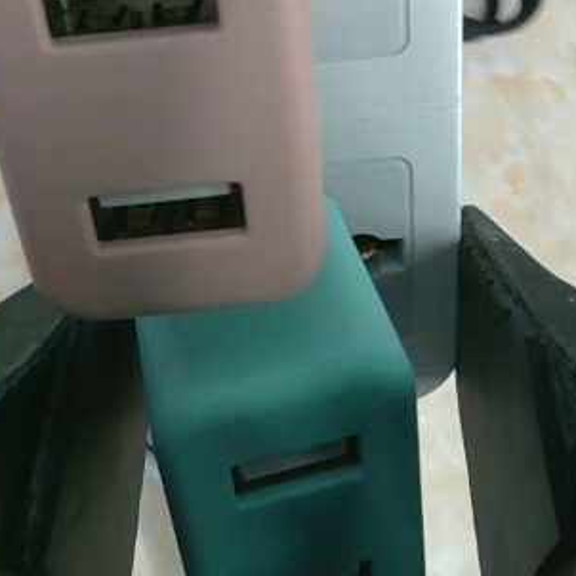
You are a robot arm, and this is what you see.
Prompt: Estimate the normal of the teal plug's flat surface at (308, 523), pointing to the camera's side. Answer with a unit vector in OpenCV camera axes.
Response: x=0.16, y=0.51, z=-0.85

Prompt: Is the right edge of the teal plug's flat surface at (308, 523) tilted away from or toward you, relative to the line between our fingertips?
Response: Away

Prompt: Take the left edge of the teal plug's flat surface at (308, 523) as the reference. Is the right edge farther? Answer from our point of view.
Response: Yes

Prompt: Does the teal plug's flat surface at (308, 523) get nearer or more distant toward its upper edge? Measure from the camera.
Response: Nearer

